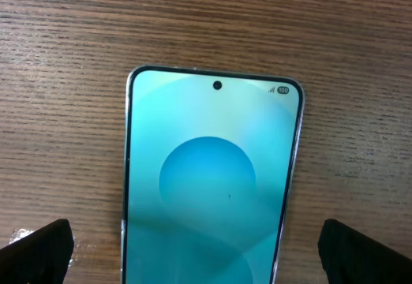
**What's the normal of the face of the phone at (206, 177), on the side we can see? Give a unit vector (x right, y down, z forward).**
x=0.08, y=0.18, z=-0.98

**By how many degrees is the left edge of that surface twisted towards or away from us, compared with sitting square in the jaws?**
Towards us by 3 deg

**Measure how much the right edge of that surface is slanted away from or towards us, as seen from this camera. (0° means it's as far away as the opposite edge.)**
Away from us by 5 deg

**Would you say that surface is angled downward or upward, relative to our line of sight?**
Downward

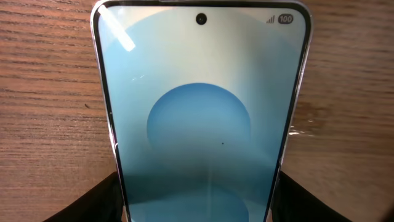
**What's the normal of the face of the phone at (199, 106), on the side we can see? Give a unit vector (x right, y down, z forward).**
x=0.03, y=0.35, z=-0.93

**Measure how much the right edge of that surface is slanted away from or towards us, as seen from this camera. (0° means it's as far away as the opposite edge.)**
Away from us by 2 deg

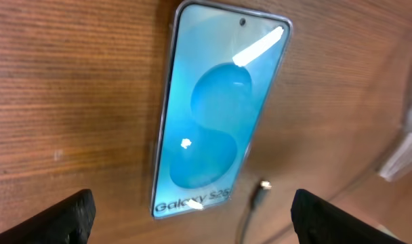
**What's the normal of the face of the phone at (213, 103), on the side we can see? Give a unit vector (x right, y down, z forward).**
x=0.44, y=0.50, z=-0.74

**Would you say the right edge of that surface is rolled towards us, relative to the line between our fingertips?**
No

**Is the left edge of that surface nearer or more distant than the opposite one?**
Nearer

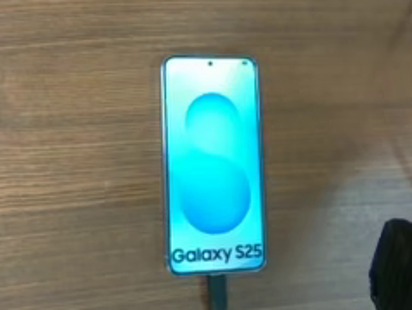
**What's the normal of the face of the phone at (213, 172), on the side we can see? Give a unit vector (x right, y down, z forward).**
x=0.34, y=0.03, z=-0.94

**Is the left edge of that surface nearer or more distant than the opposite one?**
Nearer

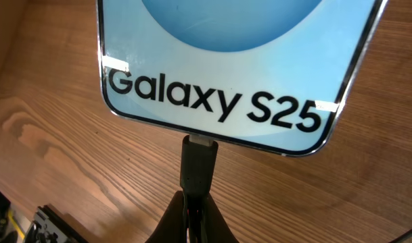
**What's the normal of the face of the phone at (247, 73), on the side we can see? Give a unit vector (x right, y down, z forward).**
x=-0.22, y=0.29, z=-0.93

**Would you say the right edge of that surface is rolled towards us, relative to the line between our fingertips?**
Yes

